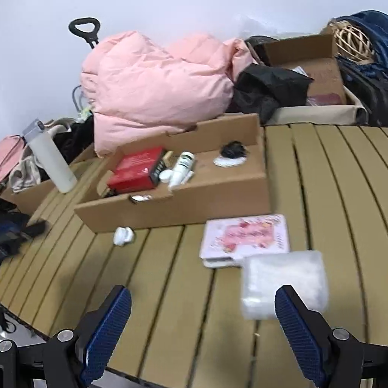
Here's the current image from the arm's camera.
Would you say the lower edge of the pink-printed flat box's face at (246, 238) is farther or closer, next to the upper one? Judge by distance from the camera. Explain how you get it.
Normal (right, down, forward): (-0.29, -0.82, -0.50)
Result: closer
